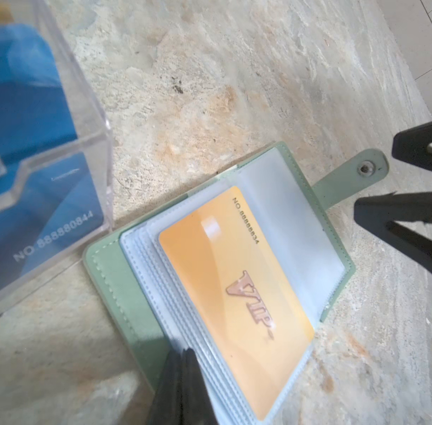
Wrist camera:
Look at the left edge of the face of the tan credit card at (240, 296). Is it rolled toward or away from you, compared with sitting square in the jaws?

Toward me.

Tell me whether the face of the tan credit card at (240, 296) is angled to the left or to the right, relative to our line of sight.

To the right.

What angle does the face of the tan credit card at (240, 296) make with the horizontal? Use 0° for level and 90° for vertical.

1°.

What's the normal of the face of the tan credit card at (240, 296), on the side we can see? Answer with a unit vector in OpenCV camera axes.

[0.59, -0.29, -0.75]

